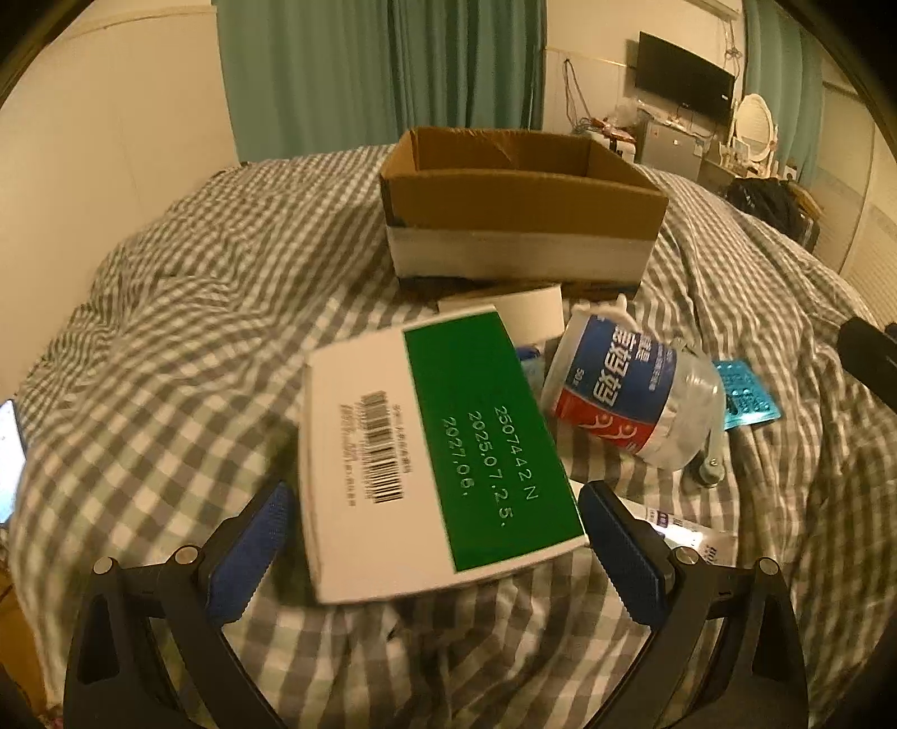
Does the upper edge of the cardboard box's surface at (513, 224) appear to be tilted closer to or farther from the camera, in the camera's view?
closer
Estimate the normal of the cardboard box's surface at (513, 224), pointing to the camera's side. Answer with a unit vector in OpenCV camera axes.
(0.02, 0.74, -0.67)
